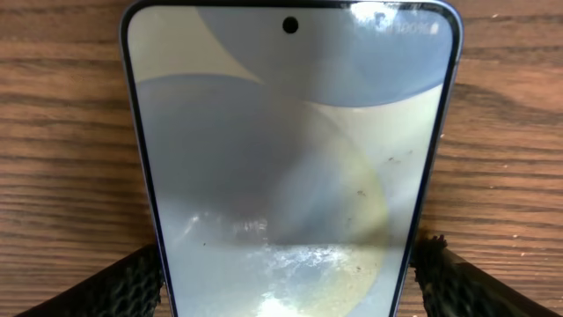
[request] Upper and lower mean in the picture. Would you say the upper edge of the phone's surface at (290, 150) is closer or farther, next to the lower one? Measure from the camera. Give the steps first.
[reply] Normal (right, down, forward): [-0.01, 0.40, -0.92]
Result: Closer.
